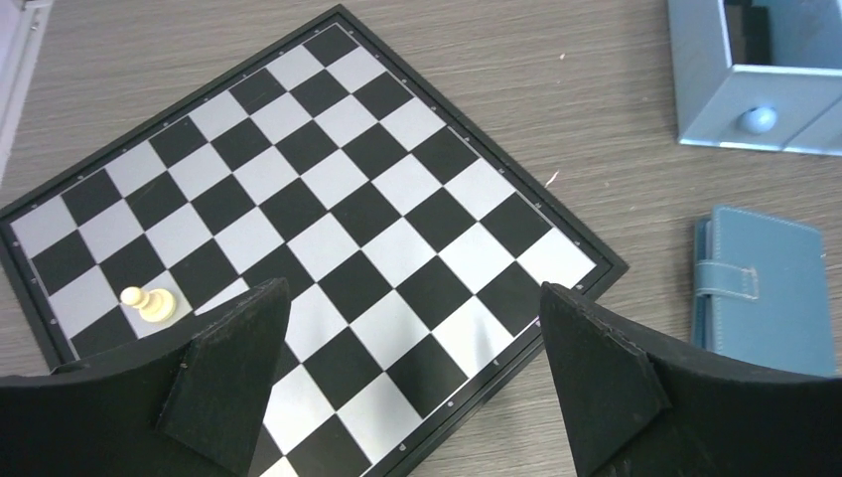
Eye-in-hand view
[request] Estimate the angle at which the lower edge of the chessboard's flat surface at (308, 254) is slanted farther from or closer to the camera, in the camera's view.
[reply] 21° closer.
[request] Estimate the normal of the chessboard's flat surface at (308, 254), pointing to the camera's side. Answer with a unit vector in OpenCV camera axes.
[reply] [-0.05, -0.38, -0.92]
